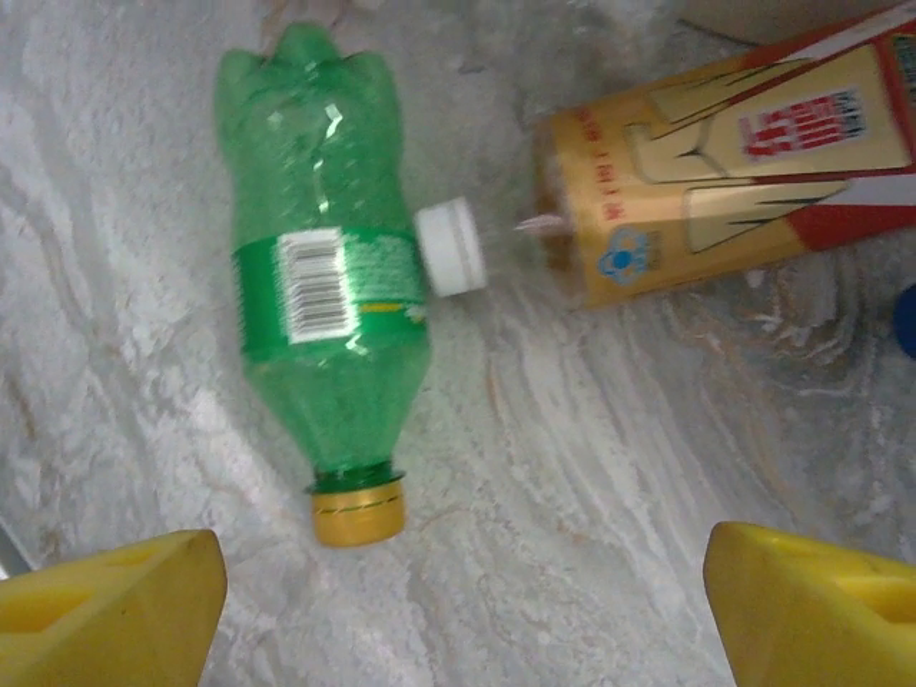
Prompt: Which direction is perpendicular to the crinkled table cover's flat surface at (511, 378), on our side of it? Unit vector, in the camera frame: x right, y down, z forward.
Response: (-0.03, -0.07, -1.00)

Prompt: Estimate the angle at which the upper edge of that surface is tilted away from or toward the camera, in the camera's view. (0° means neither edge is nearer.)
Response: 1 degree away from the camera

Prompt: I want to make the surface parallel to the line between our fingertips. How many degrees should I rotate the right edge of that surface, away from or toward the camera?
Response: turn it 1 degree away from the camera

